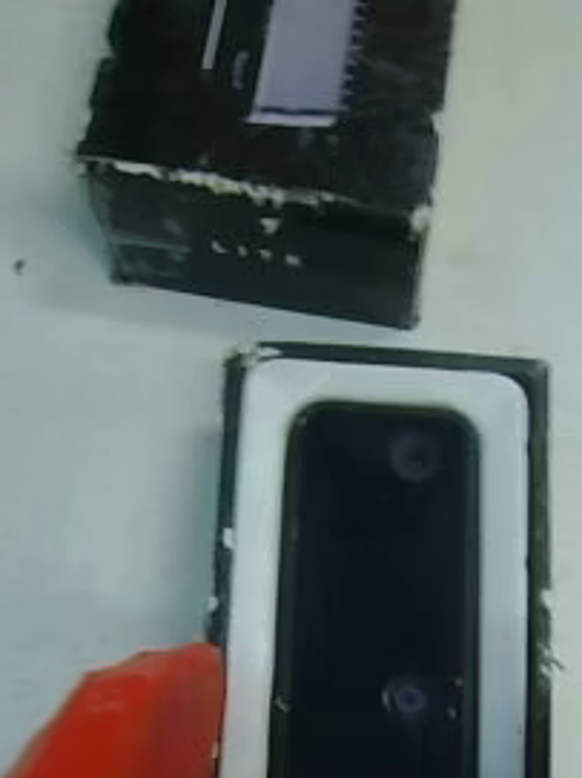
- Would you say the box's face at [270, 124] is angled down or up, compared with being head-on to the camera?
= Up.
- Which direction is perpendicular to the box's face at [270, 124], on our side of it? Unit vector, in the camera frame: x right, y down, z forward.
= x=-0.02, y=-0.51, z=-0.86
